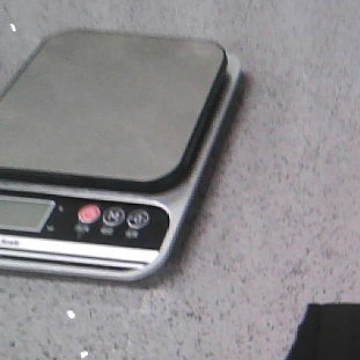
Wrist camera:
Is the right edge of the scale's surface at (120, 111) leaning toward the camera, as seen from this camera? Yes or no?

yes

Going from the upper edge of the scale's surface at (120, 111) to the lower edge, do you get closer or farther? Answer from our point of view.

closer

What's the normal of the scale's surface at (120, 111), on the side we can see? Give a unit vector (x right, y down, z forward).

[-0.20, -0.65, -0.73]

